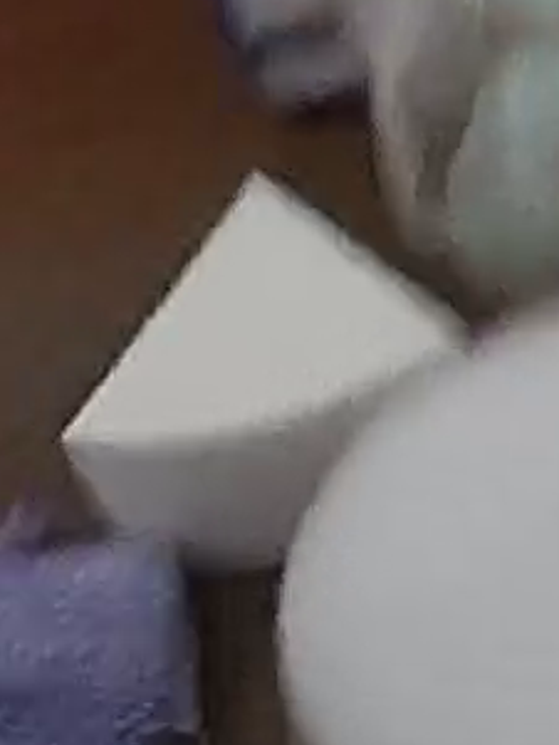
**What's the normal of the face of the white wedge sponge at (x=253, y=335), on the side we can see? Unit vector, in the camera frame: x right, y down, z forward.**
x=-0.32, y=-0.69, z=-0.64

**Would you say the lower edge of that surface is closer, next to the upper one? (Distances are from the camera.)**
Yes.

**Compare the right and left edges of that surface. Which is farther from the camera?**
Left.

